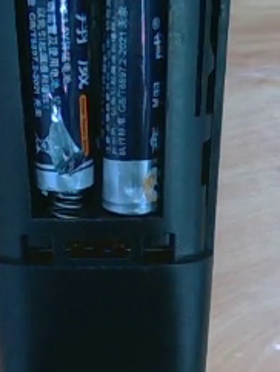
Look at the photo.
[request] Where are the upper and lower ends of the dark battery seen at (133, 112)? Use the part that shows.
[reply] (135, 0) and (130, 214)
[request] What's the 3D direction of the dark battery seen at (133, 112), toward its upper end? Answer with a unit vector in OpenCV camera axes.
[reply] [0.02, -0.98, -0.22]
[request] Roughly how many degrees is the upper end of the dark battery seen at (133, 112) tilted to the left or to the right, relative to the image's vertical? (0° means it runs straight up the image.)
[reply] to the right by 1 degree
